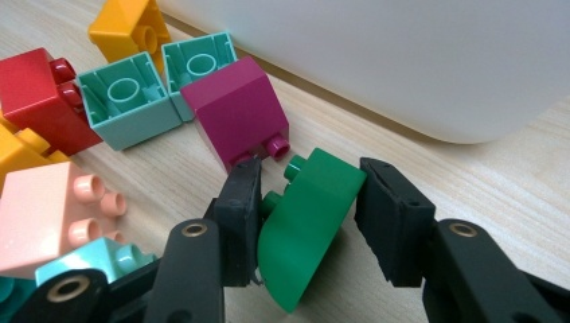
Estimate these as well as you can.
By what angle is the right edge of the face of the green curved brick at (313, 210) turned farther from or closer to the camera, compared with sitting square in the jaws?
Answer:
2° farther
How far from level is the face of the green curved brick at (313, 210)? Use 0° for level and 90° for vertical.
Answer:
3°
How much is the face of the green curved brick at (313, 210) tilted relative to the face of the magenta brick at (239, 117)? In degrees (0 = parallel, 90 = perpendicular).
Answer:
53°
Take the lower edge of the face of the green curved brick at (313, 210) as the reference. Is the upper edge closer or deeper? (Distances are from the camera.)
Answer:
deeper
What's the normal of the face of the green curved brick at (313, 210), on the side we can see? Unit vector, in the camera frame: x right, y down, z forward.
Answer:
[0.04, -0.50, -0.86]
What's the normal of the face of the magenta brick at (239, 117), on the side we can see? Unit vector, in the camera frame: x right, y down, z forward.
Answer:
[0.40, 0.31, -0.86]
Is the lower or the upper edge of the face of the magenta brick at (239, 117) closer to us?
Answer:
upper
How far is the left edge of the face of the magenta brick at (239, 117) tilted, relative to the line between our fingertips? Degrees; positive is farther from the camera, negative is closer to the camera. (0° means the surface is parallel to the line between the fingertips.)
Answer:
-23
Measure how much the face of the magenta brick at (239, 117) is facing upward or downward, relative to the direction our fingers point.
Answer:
1° down
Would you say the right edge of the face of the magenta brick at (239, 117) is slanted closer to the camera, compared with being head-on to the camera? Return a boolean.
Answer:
false
